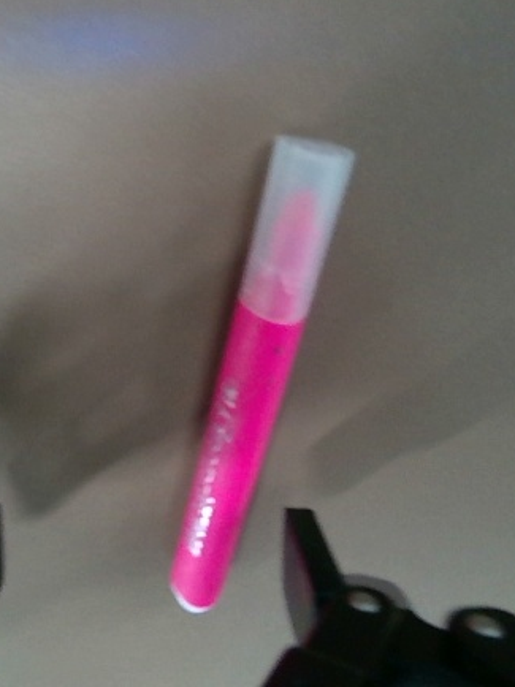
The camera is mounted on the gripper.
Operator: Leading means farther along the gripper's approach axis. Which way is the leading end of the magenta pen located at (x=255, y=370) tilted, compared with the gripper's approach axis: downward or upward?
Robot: Downward
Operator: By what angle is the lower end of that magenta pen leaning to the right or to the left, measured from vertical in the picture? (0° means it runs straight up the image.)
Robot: 15° to the left
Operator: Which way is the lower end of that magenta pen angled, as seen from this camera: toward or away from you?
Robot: Away from me
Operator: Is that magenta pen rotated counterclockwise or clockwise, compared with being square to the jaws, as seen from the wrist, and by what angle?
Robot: 12° clockwise
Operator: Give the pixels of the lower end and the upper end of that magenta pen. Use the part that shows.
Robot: (x=189, y=610) and (x=318, y=141)
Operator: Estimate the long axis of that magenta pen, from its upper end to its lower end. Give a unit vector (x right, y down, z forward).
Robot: [-0.23, 0.86, 0.45]
